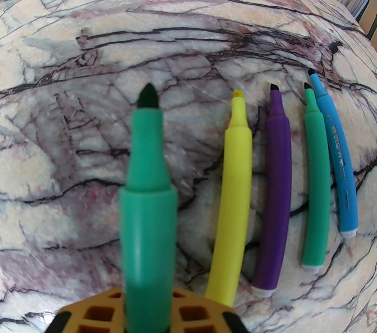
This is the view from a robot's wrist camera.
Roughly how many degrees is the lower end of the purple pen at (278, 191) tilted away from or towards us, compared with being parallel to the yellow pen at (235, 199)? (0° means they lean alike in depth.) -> 2° towards us
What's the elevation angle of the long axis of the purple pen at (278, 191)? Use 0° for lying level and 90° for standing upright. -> 1°
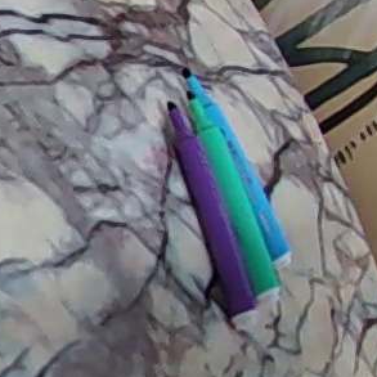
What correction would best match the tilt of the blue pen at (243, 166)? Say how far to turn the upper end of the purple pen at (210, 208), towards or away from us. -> turn it 15° towards us
